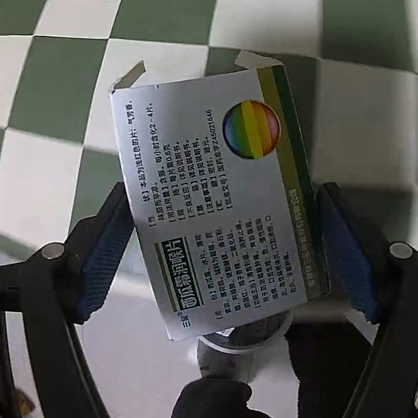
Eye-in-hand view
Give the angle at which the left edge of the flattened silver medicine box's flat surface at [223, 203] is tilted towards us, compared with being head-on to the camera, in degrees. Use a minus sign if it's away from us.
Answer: 7
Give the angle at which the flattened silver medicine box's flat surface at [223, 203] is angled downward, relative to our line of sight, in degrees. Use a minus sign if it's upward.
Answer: 6
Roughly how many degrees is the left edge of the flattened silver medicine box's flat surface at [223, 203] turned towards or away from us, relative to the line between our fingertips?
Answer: Towards by 7°.
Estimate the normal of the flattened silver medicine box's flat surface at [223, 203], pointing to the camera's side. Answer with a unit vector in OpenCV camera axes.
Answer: x=0.08, y=0.12, z=-0.99
